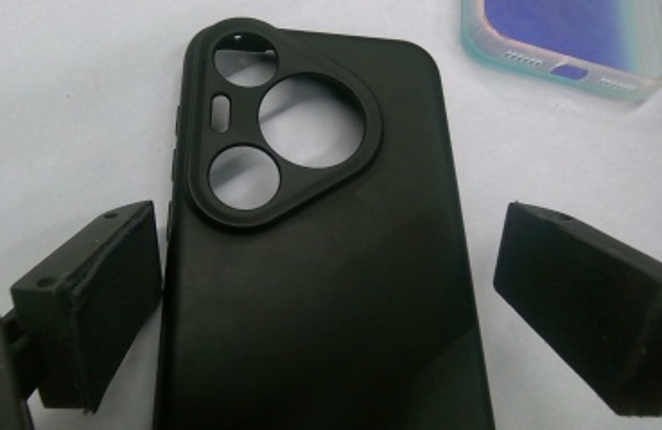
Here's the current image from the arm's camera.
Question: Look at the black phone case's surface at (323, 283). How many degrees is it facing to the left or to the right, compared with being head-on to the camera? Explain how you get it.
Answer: Normal (right, down, forward): (0.18, -0.24, -0.95)
Result: 10° right.

